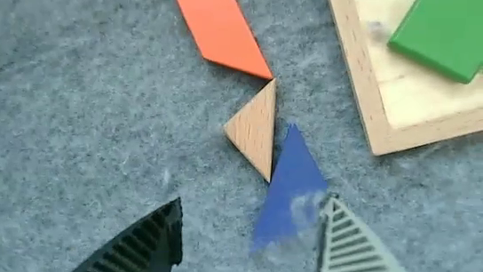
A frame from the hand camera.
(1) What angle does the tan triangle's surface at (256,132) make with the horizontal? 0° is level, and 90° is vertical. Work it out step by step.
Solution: Normal (right, down, forward): x=-0.16, y=-0.02, z=-0.99
Up: x=-0.16, y=0.00, z=-0.99
Result: 1°
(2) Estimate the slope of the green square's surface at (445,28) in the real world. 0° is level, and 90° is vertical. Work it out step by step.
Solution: Normal (right, down, forward): x=-0.15, y=-0.01, z=-0.99
Up: x=-0.16, y=0.00, z=-0.99
Result: 1°
